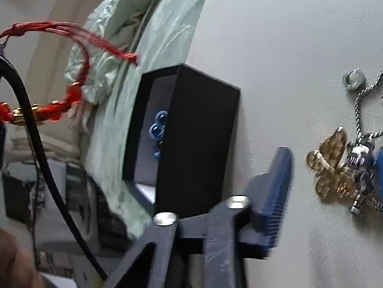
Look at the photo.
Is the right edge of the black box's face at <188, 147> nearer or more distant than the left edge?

more distant

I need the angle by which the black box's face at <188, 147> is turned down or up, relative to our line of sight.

10° down

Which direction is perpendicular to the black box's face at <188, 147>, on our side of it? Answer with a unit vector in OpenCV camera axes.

x=0.47, y=0.15, z=-0.87

